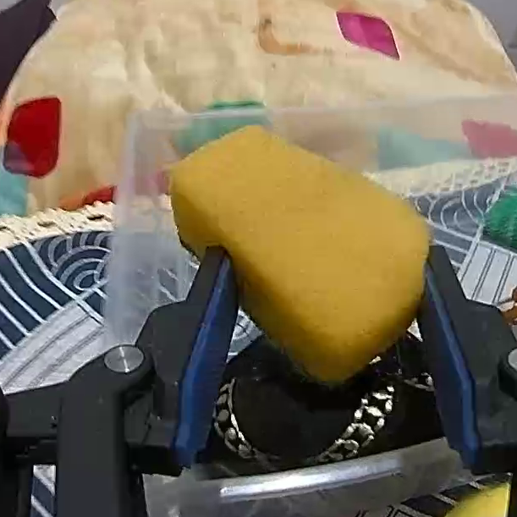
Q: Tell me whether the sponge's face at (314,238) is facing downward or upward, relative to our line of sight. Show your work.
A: Normal (right, down, forward): [0.00, -0.49, -0.87]
Result: Up
